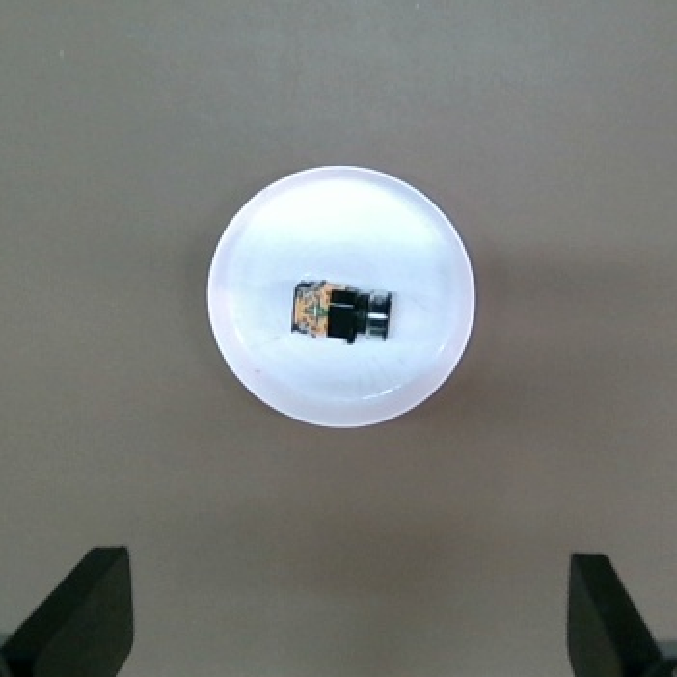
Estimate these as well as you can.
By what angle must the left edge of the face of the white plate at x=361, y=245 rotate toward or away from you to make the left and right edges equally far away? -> turn it toward me by 2 deg
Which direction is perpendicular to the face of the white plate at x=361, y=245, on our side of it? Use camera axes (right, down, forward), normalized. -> x=-0.07, y=0.25, z=-0.97
